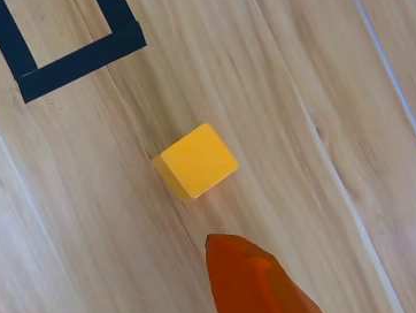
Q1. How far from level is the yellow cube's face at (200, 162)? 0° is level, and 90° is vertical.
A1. 4 degrees

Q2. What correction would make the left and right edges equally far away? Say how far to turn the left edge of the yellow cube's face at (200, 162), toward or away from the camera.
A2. turn it 11 degrees away from the camera

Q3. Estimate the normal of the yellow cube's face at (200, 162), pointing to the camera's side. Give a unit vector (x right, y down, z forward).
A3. [0.21, -0.12, -0.97]

